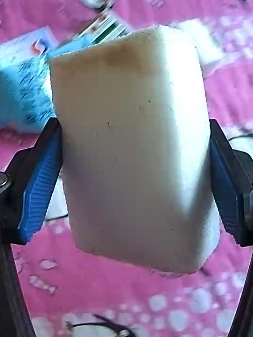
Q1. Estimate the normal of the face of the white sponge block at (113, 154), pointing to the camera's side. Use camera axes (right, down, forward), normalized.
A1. (-0.53, 0.30, -0.79)

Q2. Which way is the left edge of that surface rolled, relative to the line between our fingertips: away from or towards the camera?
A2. away from the camera

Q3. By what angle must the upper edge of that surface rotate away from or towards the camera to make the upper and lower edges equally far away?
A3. turn it 18 degrees away from the camera

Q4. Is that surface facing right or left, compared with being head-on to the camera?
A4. left

